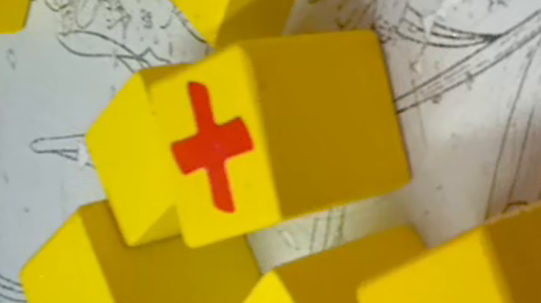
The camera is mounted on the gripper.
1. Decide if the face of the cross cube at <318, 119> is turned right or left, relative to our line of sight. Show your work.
Normal (right, down, forward): x=0.56, y=-0.17, z=-0.81
Result: Right
